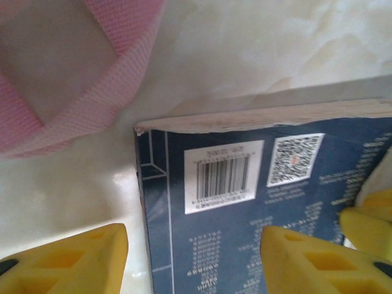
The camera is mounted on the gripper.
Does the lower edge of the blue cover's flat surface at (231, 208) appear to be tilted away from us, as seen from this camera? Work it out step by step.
Normal (right, down, forward): [0.32, 0.37, -0.88]
Result: yes

